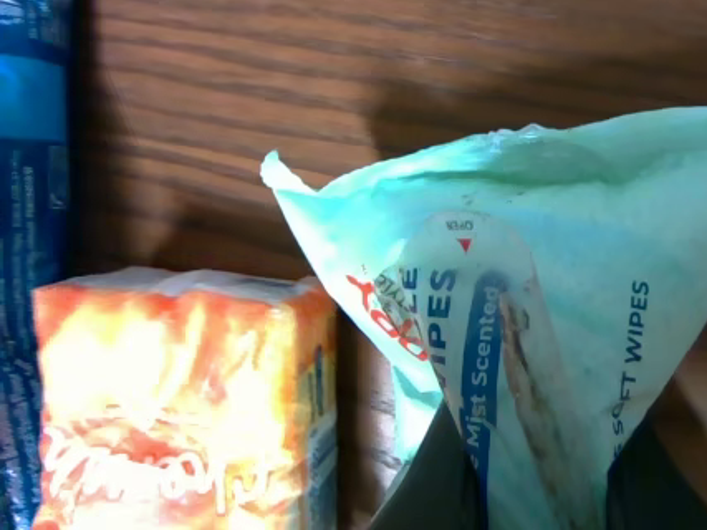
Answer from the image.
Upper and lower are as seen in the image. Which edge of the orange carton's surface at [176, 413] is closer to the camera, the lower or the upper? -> the upper edge
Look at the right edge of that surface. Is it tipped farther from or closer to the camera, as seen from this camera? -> closer to the camera
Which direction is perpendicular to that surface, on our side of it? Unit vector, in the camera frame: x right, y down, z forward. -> x=-0.28, y=0.10, z=-0.95
